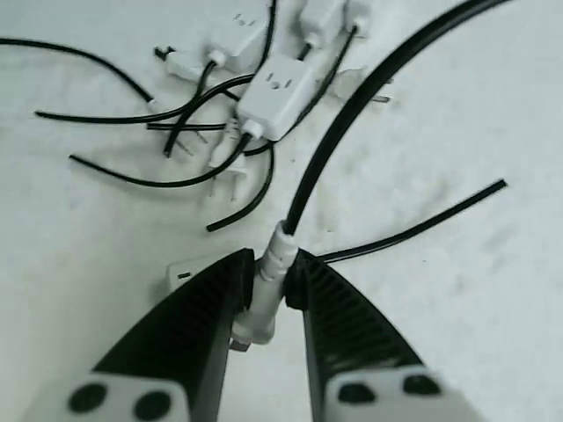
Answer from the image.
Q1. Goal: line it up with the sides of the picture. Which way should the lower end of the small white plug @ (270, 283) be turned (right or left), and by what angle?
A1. Turn it right by 18 degrees.

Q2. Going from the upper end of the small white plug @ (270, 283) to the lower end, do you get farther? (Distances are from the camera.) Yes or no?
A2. Yes.

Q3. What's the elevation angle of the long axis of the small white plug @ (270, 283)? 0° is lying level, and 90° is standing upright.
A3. 43 degrees.

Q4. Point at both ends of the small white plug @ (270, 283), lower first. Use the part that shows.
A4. (249, 346) and (289, 224)

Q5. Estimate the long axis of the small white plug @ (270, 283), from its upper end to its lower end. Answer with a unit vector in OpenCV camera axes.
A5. x=-0.27, y=0.87, z=0.42

